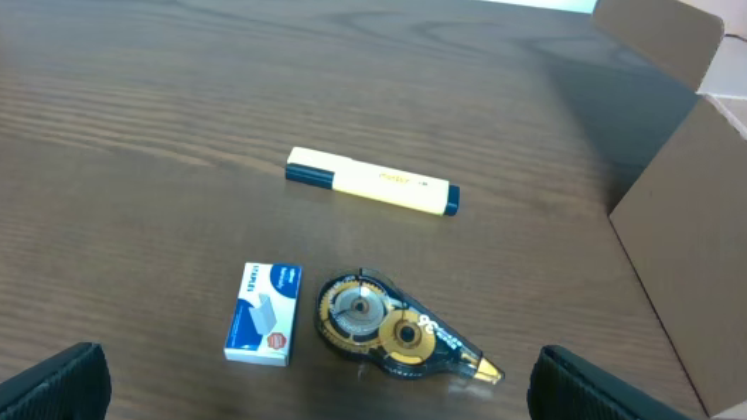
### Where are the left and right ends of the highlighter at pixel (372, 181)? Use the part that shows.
(287, 161) and (459, 202)

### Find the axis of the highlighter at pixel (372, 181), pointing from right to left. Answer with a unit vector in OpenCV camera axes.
(-0.97, -0.24, 0.00)

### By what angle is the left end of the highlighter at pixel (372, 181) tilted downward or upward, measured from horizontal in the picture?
Upward by 13 degrees

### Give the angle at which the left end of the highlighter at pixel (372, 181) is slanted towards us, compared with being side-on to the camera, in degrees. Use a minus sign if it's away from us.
-1

